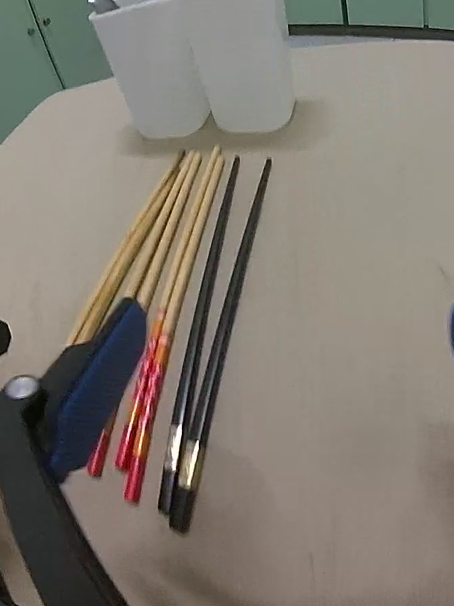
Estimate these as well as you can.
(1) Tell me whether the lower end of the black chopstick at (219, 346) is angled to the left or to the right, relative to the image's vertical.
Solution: left
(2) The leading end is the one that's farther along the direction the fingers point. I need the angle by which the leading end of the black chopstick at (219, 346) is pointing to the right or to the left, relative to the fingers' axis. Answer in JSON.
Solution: {"direction": "right", "degrees": 8}
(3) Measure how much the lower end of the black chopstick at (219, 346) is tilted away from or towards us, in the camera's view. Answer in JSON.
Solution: {"direction": "towards", "degrees": 30}
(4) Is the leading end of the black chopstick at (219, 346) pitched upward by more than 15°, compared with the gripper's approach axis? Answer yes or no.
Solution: yes
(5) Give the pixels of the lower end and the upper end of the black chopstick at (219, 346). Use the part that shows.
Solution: (177, 531) and (269, 158)
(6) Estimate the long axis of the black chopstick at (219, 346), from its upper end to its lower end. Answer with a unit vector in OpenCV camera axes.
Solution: (-0.23, 0.84, -0.50)
